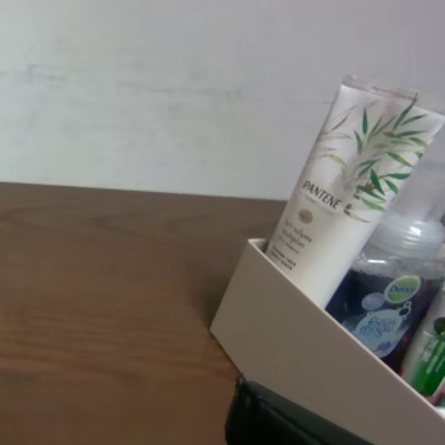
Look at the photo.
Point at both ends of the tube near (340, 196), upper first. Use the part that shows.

(399, 83) and (289, 294)

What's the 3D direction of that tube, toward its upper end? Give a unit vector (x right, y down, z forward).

x=0.32, y=-0.90, z=-0.29

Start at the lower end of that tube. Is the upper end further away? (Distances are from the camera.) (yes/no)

No.

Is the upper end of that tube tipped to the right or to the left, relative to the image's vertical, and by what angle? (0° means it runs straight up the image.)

To the right by 28°.

